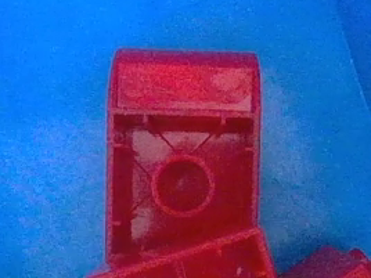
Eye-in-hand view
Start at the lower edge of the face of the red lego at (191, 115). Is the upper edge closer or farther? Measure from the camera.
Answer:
Farther
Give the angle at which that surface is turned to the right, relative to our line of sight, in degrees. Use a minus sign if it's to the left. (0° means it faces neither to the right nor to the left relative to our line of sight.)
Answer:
-1
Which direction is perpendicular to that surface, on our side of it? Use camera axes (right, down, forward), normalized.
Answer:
(-0.02, -0.23, -0.97)
